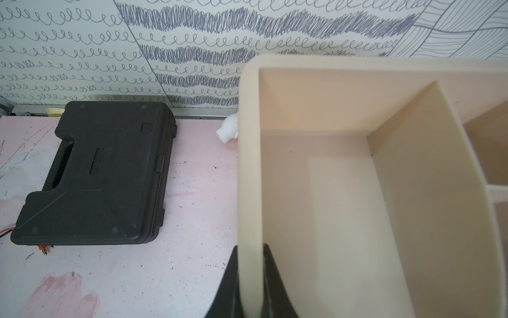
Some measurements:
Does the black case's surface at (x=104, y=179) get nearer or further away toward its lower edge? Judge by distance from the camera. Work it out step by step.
Normal (right, down, forward): x=0.05, y=-0.35, z=-0.93
Result: Nearer
